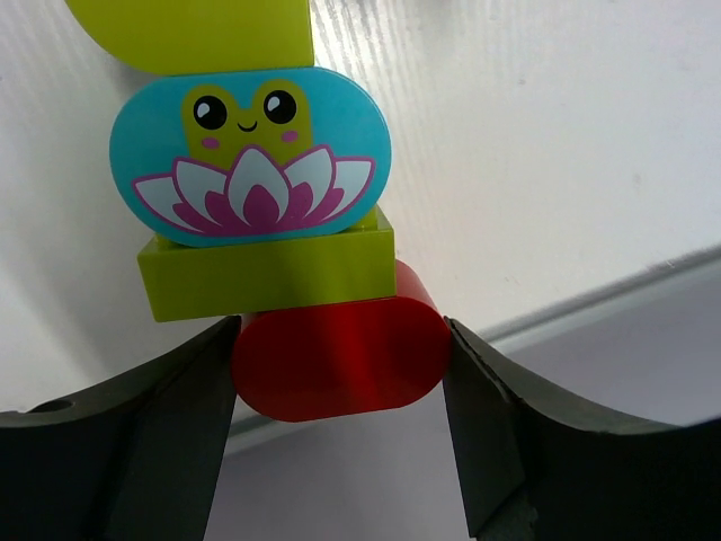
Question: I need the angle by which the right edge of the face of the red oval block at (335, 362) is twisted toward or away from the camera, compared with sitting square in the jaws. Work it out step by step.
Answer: Normal (right, down, forward): x=0.11, y=0.41, z=-0.91
Line between the fingertips: x=1.00, y=0.01, z=0.00
Result: 7 degrees away from the camera.

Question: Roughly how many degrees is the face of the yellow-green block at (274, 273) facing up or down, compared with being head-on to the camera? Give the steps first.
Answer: Normal (right, down, forward): x=0.12, y=0.43, z=-0.89
Result: 26 degrees down.

